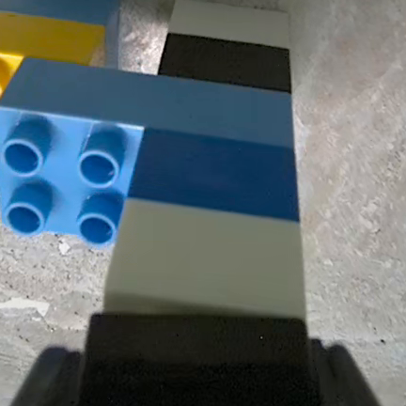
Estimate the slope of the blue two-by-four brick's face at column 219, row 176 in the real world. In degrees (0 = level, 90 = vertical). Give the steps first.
Normal (right, down, forward): [0.07, -0.78, -0.62]
Up: [-0.04, 0.69, -0.72]
Result: 85°

